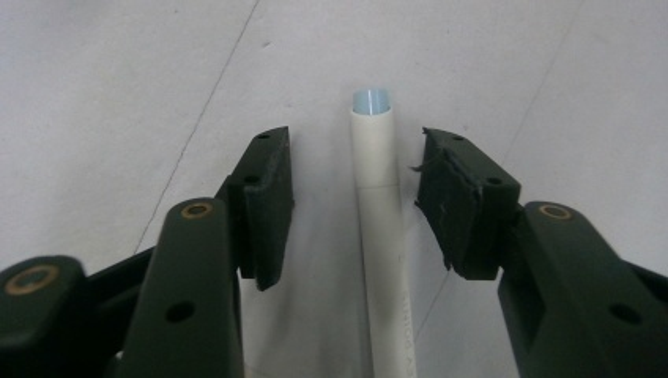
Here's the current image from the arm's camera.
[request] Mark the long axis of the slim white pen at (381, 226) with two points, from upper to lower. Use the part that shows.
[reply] (369, 89) and (394, 377)
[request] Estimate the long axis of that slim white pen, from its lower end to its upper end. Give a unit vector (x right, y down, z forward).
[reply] [-0.09, -1.00, -0.04]
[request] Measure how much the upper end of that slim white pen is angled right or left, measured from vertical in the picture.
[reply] Left by 5 degrees
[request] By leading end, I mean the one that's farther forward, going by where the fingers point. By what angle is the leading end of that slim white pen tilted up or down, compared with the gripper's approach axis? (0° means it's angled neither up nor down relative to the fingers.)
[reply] Up by 75 degrees
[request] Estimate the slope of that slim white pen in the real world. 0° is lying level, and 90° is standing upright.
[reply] 0 degrees
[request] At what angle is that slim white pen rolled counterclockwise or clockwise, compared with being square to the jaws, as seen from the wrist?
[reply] Counterclockwise by 6 degrees
